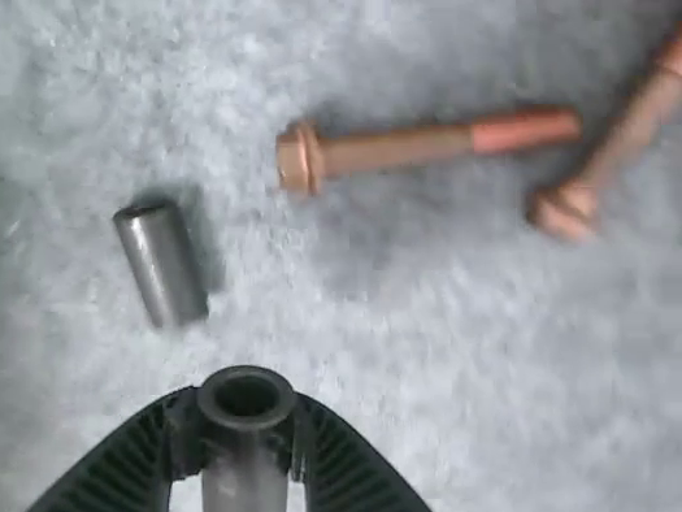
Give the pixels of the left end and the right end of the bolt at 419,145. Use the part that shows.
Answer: 277,164 and 580,123
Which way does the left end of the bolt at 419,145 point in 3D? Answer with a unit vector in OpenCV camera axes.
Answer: (-0.97, 0.14, -0.18)
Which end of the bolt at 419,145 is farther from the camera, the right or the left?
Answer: right
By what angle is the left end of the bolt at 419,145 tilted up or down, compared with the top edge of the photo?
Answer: 8 degrees down
